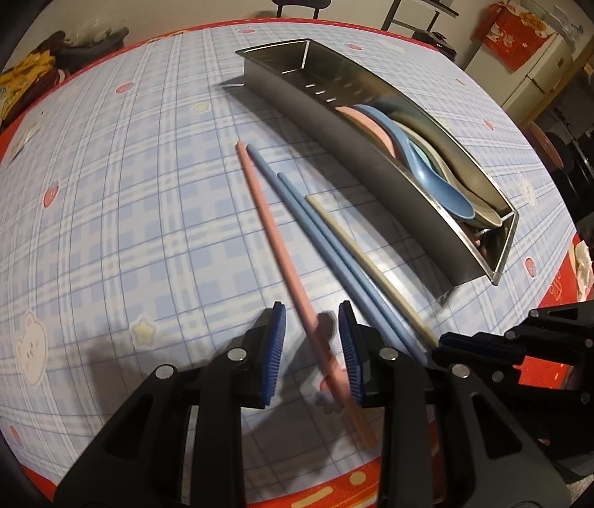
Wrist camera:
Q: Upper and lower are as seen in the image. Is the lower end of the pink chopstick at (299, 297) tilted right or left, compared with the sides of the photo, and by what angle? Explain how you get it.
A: Ends: lower (370, 447); upper (237, 141)
Result: Right by 23°.
